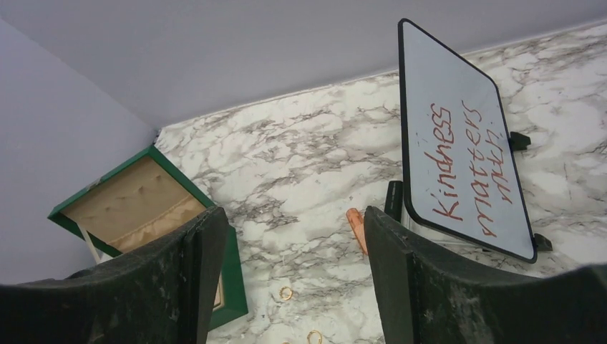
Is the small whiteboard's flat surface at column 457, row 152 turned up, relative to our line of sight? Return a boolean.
True

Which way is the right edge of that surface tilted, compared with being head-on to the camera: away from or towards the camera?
Away

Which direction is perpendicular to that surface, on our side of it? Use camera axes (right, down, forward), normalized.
[0.50, -0.36, -0.79]

